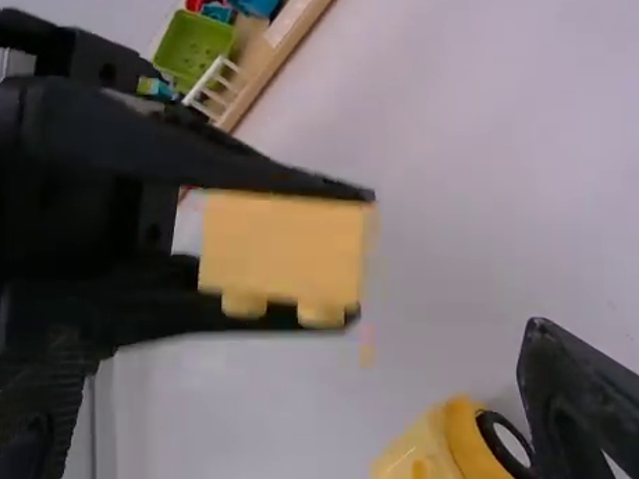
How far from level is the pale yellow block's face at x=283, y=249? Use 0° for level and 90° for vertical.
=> 43 degrees
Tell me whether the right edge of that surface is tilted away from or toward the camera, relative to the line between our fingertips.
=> toward the camera
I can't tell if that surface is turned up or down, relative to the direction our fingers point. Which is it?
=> up
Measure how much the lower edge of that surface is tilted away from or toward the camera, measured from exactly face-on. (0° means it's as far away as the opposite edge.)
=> 2 degrees away from the camera
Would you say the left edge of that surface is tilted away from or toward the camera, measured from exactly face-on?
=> away from the camera
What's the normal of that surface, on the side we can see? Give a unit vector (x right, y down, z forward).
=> (-0.15, 0.02, -0.99)
